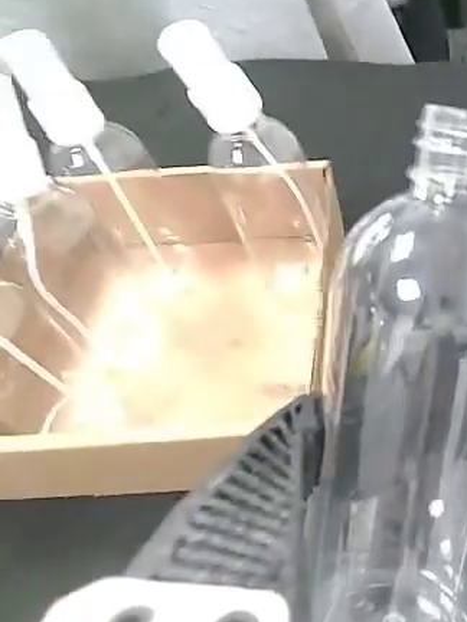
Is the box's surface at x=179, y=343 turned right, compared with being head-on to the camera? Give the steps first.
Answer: Normal (right, down, forward): [-0.33, -0.52, -0.79]
Result: No
